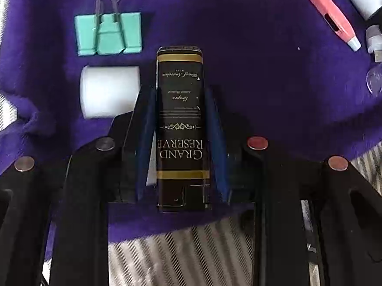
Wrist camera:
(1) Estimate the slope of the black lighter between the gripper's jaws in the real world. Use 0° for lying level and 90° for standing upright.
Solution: 1°
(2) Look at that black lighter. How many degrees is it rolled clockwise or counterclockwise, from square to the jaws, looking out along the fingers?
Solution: 3° counterclockwise
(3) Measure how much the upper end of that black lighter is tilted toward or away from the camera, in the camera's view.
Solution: 6° away
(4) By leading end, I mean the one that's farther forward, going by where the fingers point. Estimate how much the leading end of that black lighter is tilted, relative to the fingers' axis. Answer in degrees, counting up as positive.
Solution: 47
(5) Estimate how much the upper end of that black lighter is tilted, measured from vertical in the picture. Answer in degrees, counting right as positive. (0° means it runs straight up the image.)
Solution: -3
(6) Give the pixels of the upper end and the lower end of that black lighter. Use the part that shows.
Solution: (177, 46) and (185, 211)
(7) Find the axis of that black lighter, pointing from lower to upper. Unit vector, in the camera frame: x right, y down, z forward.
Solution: [-0.05, -1.00, 0.04]
